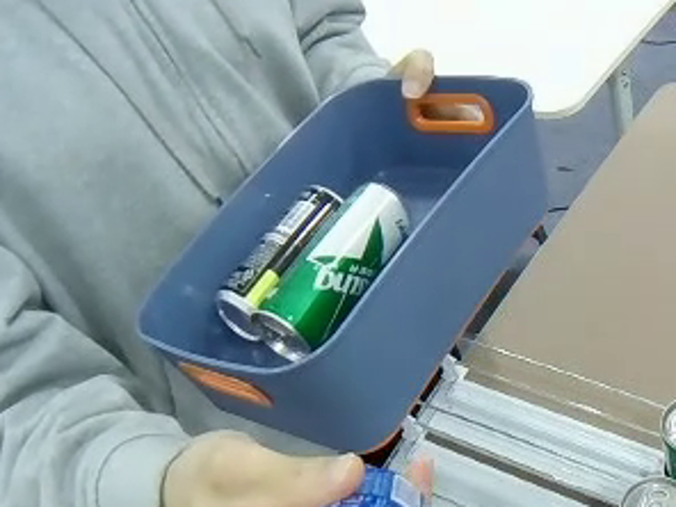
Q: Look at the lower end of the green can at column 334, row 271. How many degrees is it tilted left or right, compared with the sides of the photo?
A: left by 38°
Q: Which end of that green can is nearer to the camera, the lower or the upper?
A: lower
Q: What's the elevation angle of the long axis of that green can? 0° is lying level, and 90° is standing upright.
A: 1°
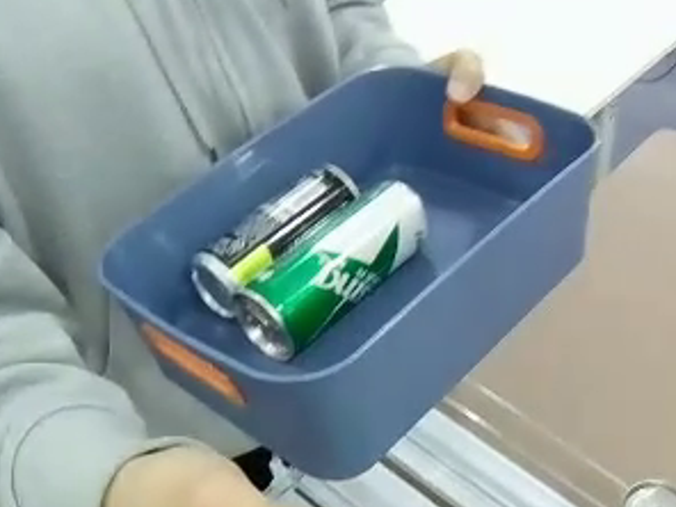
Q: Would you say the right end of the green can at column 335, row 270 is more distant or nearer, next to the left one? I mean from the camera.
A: more distant
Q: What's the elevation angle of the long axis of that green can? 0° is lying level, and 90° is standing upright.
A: 1°
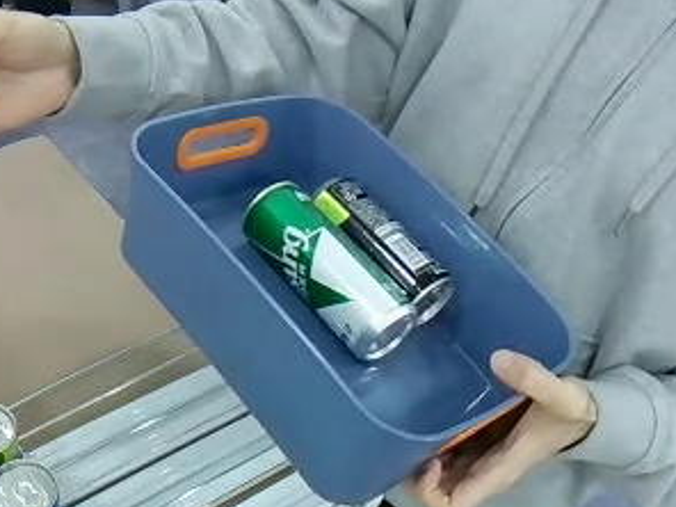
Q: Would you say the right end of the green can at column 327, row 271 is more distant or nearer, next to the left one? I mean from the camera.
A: nearer
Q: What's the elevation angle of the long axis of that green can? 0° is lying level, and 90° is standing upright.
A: 3°
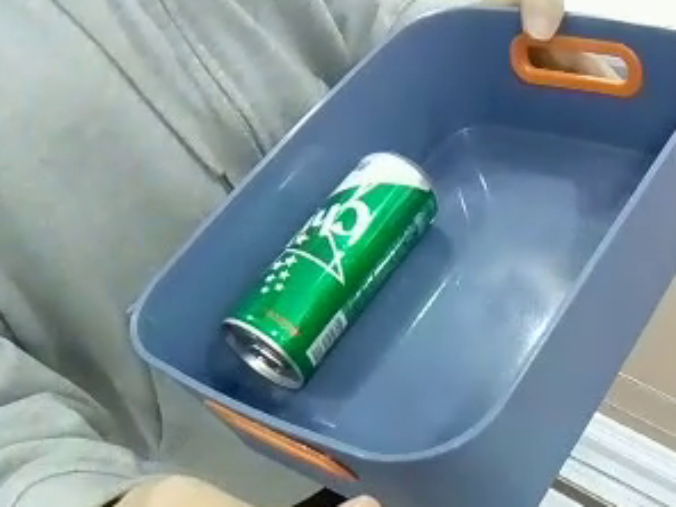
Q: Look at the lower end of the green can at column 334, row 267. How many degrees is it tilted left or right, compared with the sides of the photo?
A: left by 39°
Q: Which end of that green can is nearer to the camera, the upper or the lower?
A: lower
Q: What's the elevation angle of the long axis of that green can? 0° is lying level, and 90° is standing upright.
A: 3°
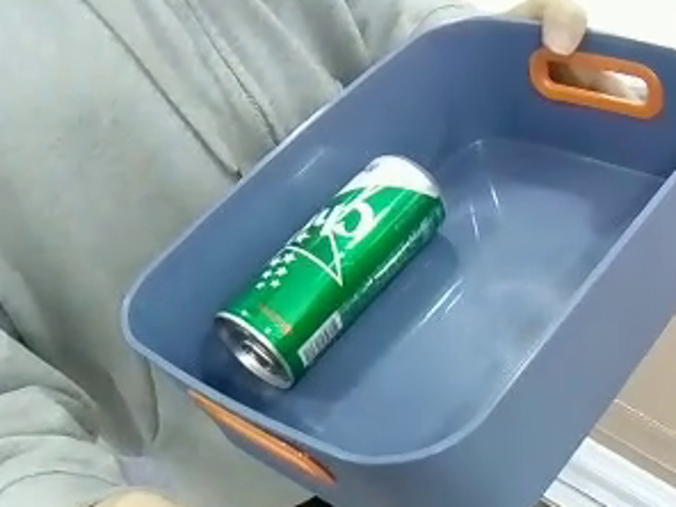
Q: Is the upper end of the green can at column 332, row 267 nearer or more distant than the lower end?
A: more distant
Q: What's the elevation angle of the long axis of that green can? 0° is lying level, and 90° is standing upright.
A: 1°
